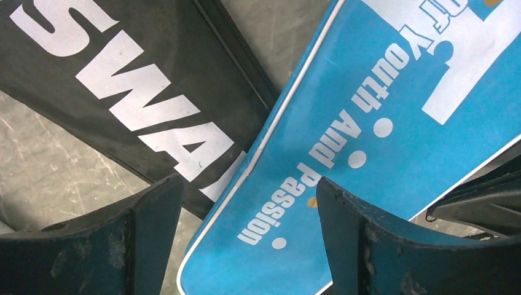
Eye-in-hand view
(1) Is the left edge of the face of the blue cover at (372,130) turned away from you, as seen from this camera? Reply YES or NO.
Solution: NO
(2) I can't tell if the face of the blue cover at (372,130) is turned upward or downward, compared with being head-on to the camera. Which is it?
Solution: Down
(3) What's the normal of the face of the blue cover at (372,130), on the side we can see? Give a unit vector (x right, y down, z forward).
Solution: (0.10, 0.33, -0.94)
